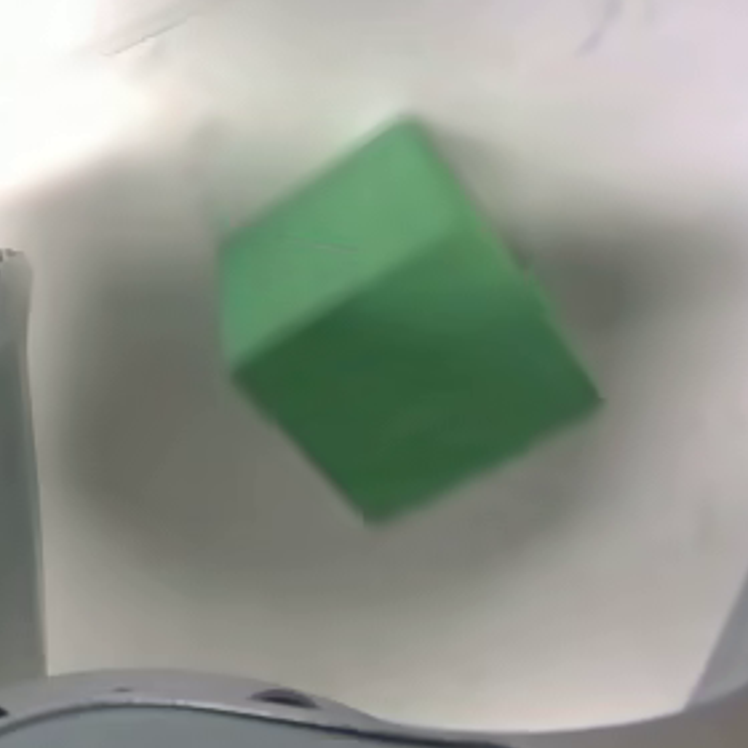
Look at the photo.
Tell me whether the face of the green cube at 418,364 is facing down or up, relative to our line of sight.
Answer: down
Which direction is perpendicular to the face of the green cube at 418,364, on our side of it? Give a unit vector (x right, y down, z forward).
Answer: [0.13, 0.52, -0.84]
